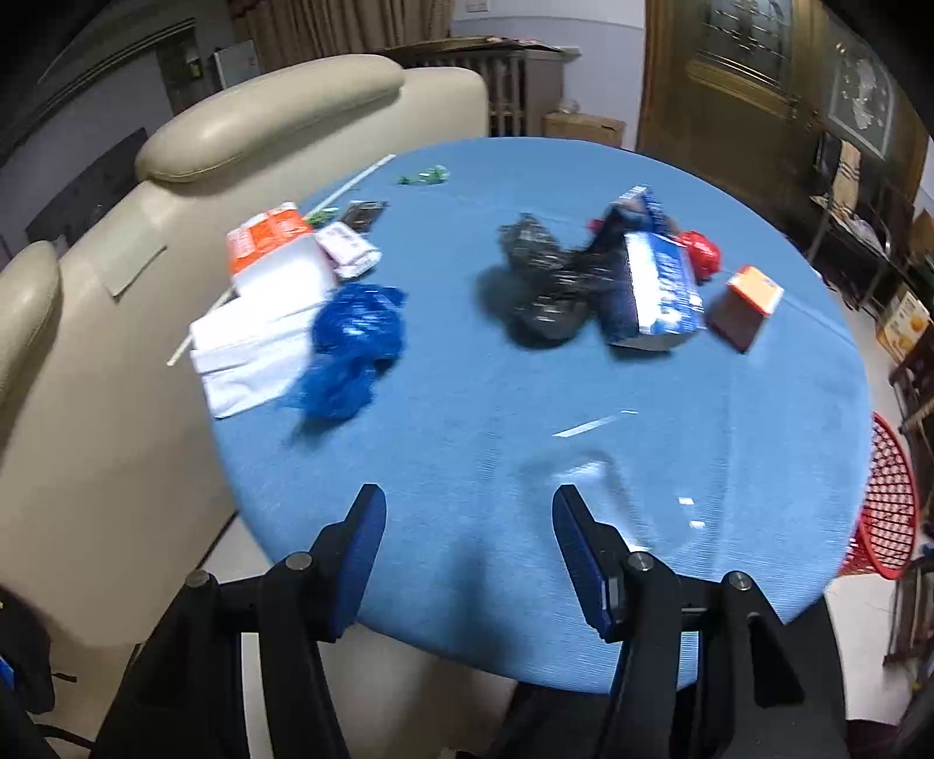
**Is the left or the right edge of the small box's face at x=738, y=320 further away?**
left

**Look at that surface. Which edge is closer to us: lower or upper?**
upper

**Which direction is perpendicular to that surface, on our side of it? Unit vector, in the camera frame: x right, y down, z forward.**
x=-0.81, y=0.46, z=-0.35

